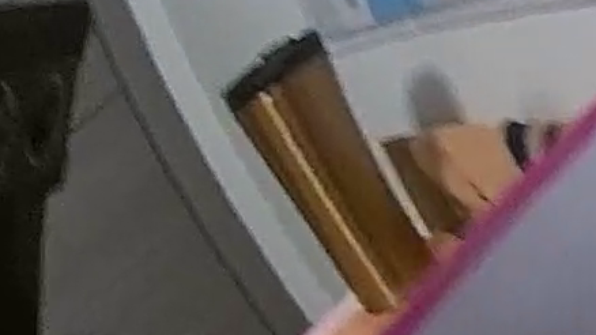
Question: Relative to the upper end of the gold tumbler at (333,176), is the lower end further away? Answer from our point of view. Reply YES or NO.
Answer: YES

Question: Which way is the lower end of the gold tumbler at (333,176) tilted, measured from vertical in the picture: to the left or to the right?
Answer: right

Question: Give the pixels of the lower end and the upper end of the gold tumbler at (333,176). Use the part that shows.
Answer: (410,293) and (264,55)

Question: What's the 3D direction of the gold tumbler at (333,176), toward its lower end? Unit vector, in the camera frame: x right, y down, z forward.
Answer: (0.56, 0.79, 0.25)

